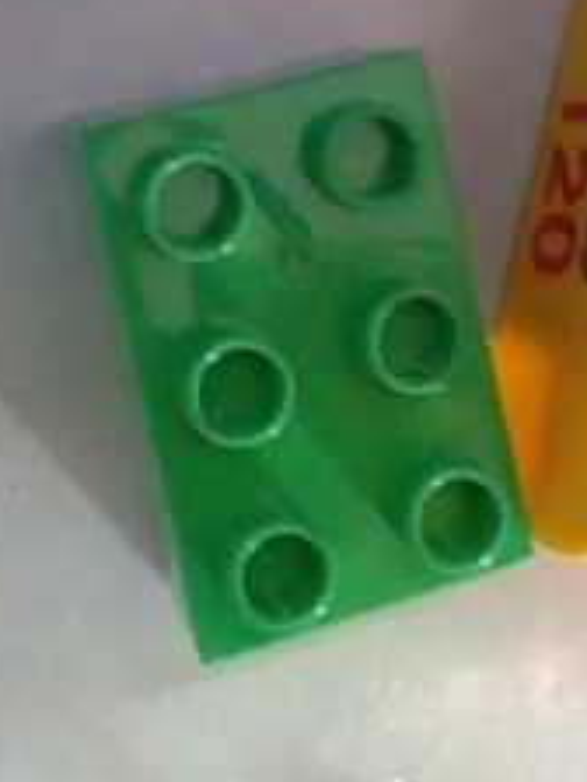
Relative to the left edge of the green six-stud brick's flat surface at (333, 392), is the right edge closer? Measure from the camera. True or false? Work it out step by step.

Normal (right, down, forward): x=0.18, y=0.22, z=-0.96
Result: False

